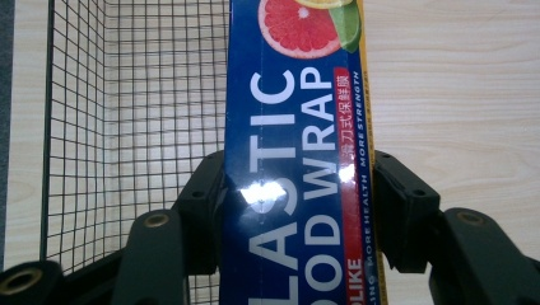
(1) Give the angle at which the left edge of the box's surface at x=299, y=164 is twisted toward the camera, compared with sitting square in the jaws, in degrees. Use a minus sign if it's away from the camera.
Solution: -3
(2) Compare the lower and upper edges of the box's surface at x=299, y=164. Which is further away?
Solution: Upper
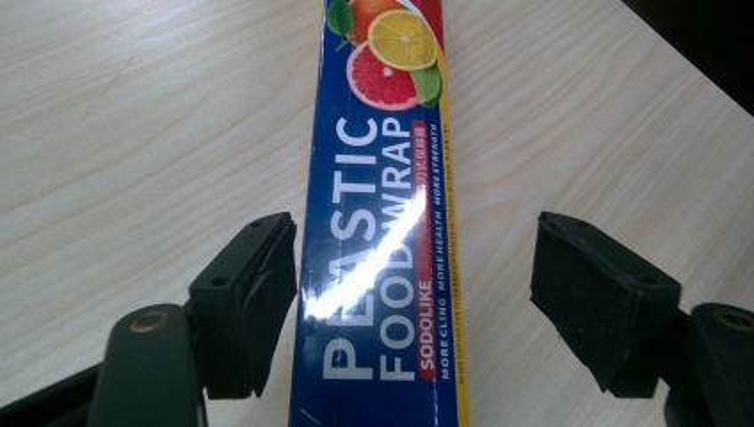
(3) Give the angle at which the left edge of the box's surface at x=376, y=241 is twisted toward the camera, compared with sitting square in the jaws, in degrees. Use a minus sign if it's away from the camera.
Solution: 6
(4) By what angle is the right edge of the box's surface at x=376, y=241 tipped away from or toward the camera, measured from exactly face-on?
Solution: Away by 7 degrees
